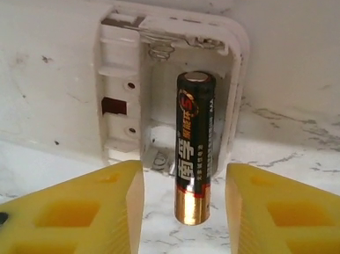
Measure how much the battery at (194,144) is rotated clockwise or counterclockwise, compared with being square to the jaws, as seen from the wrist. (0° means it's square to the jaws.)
CW by 2°
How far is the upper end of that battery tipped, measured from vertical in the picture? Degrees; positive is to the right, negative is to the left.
2
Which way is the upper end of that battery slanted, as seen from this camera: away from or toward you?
Toward
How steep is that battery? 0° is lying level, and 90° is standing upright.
7°
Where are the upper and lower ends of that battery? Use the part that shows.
(197,71) and (191,224)
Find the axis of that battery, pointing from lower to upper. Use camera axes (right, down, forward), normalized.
x=0.01, y=-0.84, z=-0.54
